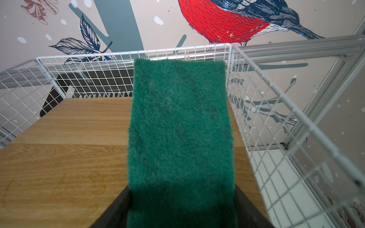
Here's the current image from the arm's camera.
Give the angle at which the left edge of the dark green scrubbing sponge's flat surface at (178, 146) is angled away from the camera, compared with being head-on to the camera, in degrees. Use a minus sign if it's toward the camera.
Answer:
-2
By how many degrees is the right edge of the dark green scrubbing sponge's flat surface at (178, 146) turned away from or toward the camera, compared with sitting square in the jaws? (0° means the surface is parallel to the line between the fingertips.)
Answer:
Away by 3 degrees
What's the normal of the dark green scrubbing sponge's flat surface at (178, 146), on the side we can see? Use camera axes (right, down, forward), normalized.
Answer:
(0.06, -0.17, -0.98)
